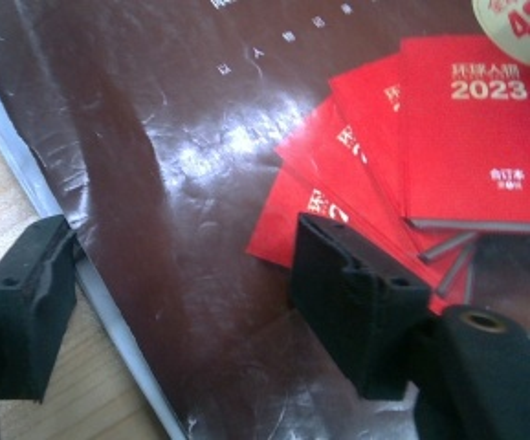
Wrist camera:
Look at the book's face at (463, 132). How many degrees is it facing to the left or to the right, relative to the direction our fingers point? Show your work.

Normal (right, down, forward): x=0.23, y=-0.26, z=-0.94
Fingers: x=-0.28, y=-0.30, z=0.91
Result: 4 degrees left

